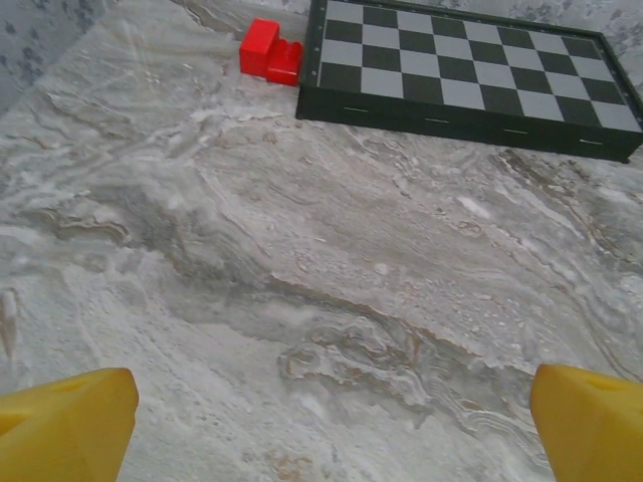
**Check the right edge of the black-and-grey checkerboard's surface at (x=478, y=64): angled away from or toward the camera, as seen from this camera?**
away

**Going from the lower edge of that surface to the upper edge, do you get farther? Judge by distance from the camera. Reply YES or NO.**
YES

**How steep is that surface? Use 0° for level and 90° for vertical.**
0 deg

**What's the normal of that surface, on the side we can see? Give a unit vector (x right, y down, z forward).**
[0.10, -0.53, -0.84]

